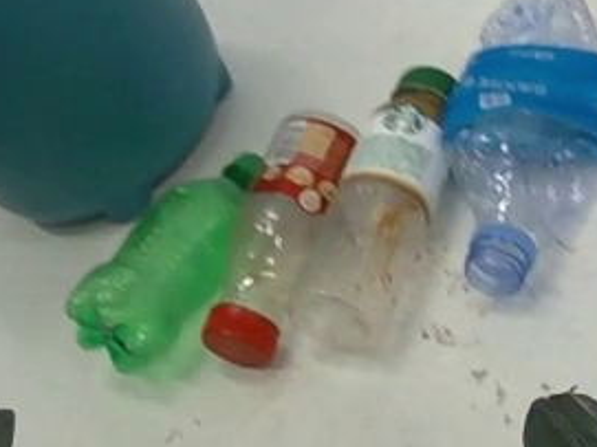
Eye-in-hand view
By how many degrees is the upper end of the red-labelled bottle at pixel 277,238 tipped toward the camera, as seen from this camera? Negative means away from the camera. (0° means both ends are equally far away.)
-21
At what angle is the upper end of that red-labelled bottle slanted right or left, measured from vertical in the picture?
Right by 21 degrees
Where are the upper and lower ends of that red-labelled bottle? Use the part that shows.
324,113 and 230,362
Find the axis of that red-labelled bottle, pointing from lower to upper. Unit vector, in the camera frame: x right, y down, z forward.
[0.32, -0.87, 0.37]
